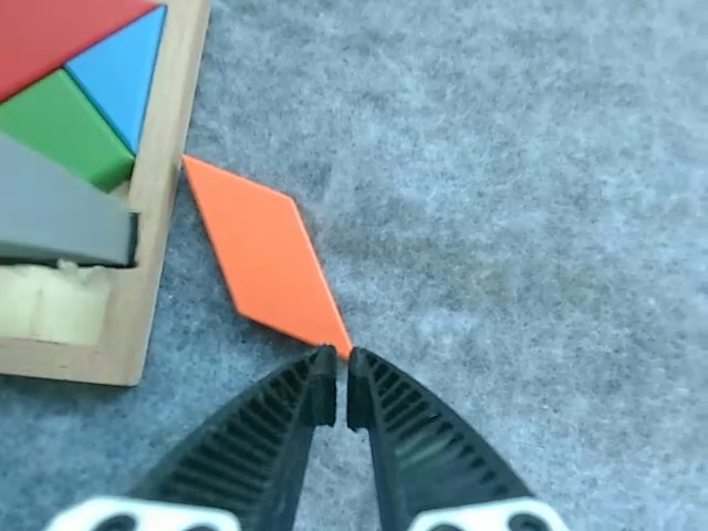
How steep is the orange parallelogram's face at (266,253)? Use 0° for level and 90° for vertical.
4 deg.

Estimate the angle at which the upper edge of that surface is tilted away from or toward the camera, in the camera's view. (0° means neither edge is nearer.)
Away from the camera by 9 deg.

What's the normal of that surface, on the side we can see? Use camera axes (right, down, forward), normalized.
x=0.06, y=-0.14, z=-0.99

